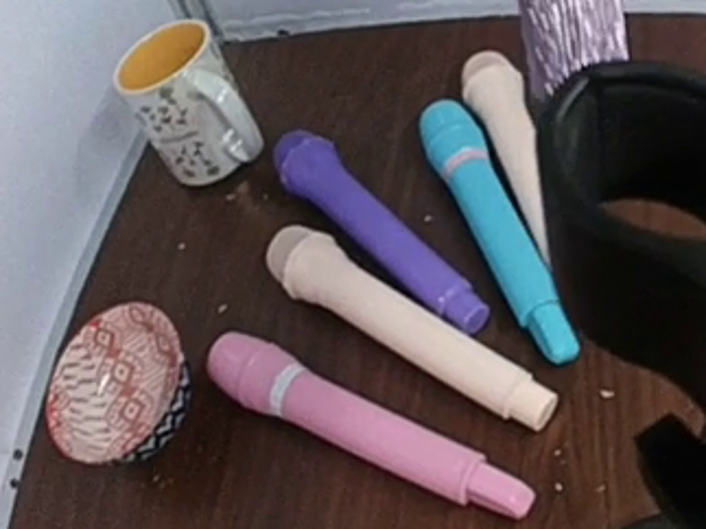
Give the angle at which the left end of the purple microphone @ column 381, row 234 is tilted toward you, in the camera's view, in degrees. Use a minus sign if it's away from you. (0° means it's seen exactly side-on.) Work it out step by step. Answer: Ends: left column 280, row 141; right column 483, row 325
Axis, right to left (right, down, forward): [-0.59, -0.55, 0.59]
Result: -38
